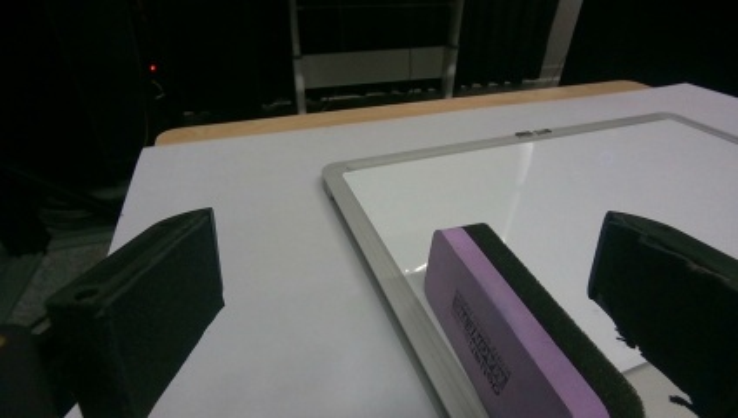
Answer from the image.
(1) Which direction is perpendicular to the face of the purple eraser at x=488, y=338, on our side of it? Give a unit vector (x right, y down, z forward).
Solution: (-0.95, 0.10, -0.30)
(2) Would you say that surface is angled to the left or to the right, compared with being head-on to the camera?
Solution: To the left
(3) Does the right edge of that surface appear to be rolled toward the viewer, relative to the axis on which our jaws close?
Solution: Yes
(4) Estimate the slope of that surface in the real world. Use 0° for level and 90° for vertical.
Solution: 84°
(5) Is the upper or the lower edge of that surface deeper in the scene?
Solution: The lower edge
